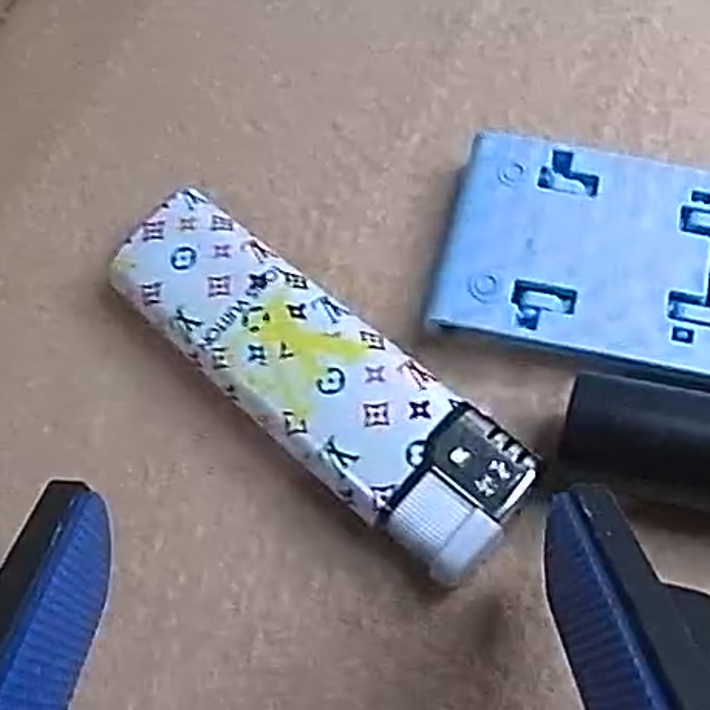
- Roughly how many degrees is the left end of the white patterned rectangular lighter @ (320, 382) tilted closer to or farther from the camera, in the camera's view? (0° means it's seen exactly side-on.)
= Farther from the camera by 25°
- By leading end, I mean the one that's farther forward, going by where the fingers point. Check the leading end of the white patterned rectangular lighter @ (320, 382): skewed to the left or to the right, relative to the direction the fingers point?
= To the left
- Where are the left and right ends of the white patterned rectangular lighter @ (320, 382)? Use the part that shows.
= (142, 219) and (502, 541)
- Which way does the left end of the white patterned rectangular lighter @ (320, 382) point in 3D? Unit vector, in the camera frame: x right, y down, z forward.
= [-0.70, -0.60, 0.39]
